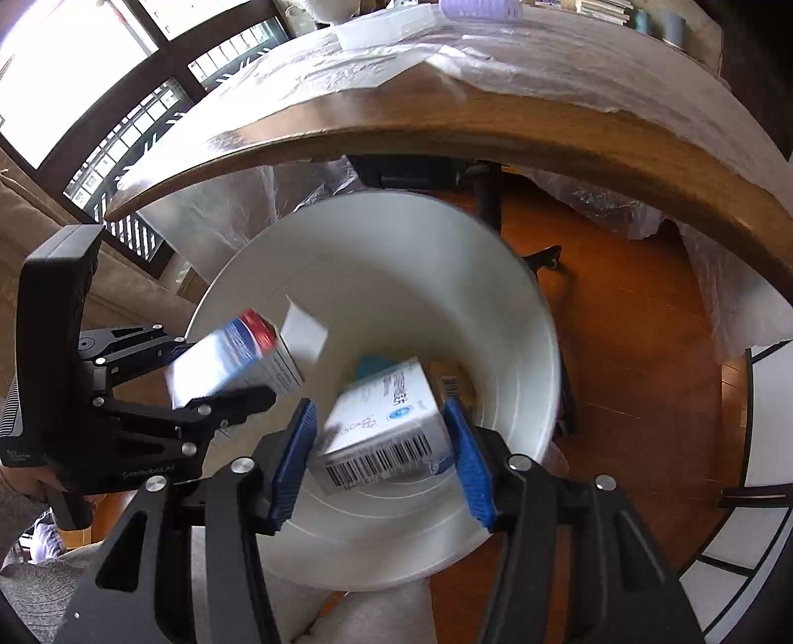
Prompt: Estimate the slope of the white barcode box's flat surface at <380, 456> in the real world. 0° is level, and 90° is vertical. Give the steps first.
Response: Normal (right, down, forward): (0.08, -0.04, -1.00)
Up: (-0.25, -0.39, -0.89)
Result: 29 degrees

